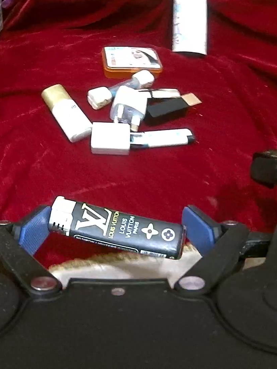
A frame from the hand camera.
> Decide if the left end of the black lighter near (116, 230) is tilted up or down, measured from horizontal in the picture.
Up.
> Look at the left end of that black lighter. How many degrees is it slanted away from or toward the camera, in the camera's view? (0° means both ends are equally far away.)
Away by 3 degrees.
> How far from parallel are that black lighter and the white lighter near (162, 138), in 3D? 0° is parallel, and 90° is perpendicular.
27 degrees.
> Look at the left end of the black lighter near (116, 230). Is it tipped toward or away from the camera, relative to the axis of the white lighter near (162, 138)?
Away.
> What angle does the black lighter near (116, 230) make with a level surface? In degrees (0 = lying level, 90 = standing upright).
5 degrees.
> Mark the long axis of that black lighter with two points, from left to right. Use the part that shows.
(49, 210) and (183, 246)
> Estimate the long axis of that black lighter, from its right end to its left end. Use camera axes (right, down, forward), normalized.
[-0.97, -0.24, 0.02]
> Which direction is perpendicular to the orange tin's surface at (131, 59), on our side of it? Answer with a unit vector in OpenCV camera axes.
[0.20, -0.38, -0.90]
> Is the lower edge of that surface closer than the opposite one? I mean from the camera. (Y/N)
Y
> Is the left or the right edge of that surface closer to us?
Left.
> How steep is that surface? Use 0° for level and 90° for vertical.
6 degrees.
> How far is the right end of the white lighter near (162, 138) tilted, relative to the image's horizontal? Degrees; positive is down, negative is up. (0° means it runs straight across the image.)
-5
